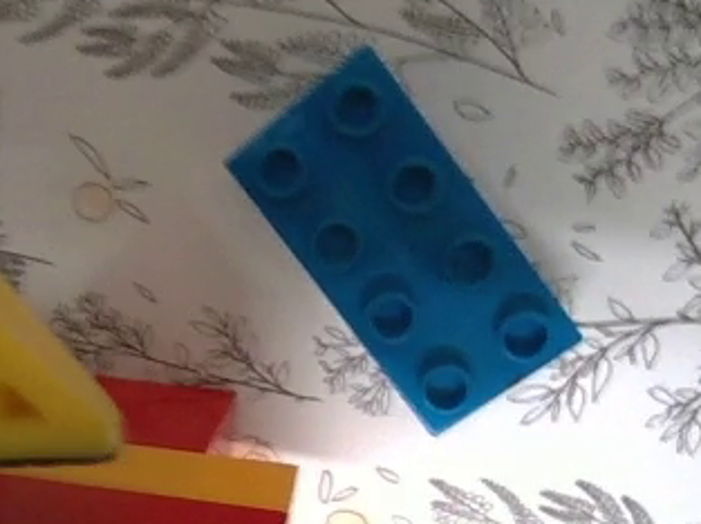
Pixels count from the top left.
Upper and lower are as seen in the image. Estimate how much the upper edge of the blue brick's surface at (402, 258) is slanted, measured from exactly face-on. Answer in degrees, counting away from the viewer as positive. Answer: -6
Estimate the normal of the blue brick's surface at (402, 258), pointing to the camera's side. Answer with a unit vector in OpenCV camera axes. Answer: (-0.01, 0.11, -0.99)
